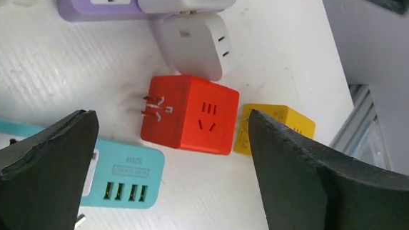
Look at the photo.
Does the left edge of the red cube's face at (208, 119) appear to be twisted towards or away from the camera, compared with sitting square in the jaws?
towards
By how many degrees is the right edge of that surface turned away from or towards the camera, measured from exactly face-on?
away by 41°
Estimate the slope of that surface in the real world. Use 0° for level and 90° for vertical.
4°
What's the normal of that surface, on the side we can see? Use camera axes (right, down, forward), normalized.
(0.64, 0.15, -0.75)
